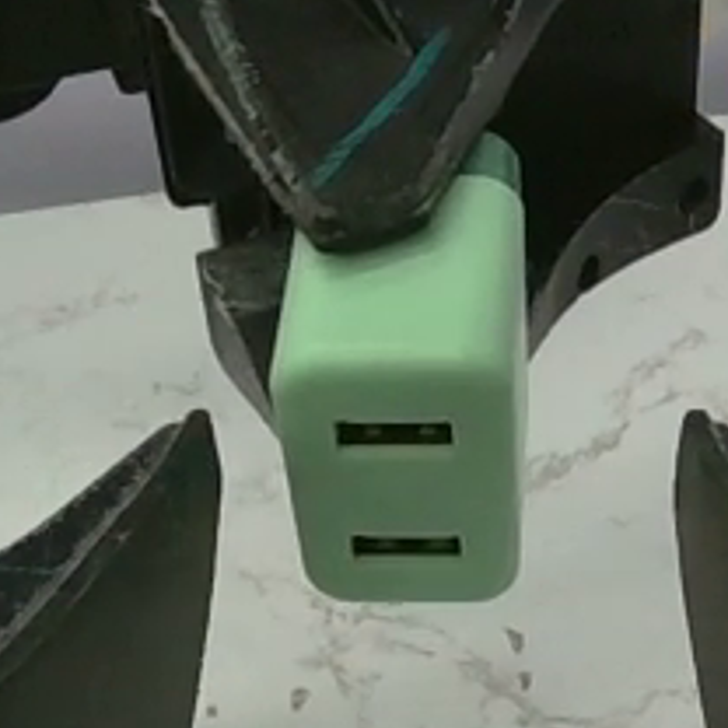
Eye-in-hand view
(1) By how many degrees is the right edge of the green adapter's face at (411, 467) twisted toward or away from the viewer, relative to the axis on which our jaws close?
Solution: 4° toward the viewer
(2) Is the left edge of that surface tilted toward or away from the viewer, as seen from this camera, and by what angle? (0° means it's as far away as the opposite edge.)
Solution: 7° away from the viewer
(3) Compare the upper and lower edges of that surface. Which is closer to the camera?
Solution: The upper edge
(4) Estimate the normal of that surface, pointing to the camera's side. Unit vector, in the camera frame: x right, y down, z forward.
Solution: x=-0.11, y=0.65, z=-0.75
